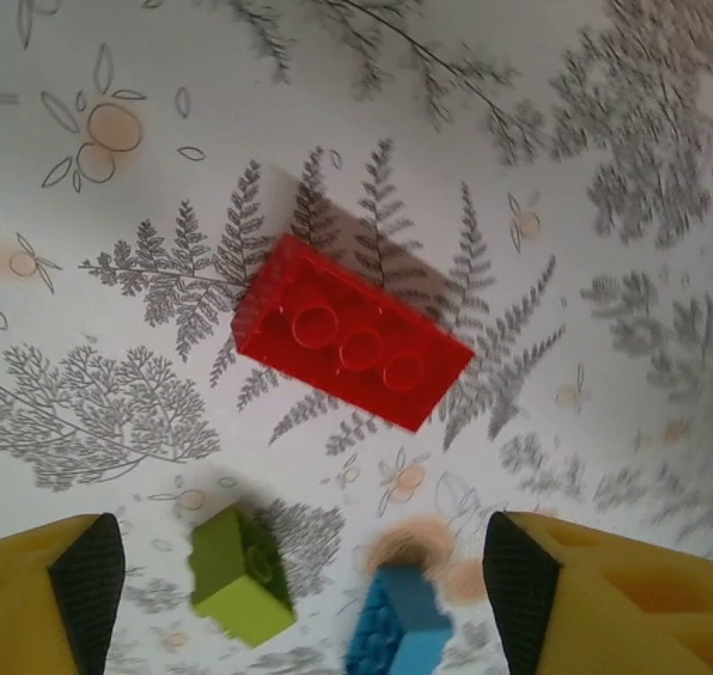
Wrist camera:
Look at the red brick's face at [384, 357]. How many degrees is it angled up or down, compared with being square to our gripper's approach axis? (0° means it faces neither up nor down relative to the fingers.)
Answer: 3° up
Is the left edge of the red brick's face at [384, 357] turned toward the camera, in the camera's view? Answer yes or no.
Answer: Yes
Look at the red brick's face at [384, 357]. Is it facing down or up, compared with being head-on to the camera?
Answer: Down
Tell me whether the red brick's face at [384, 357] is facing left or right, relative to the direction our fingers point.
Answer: Right
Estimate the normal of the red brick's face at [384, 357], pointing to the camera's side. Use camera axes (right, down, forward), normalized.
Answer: (0.33, 0.37, -0.87)
